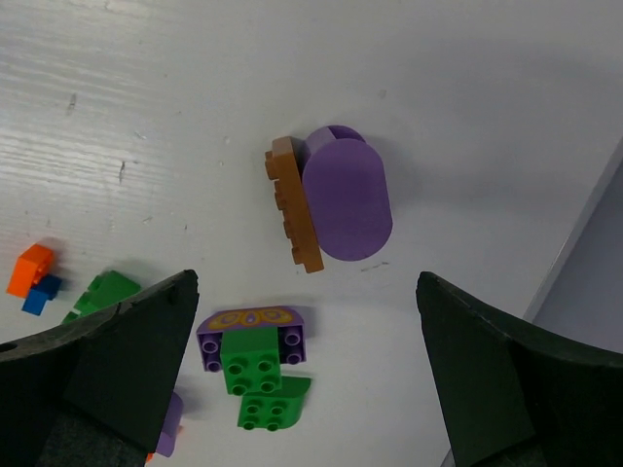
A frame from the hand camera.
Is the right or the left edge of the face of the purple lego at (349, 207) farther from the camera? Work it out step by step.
Normal (right, down, forward): x=0.10, y=0.45, z=-0.89
Result: right
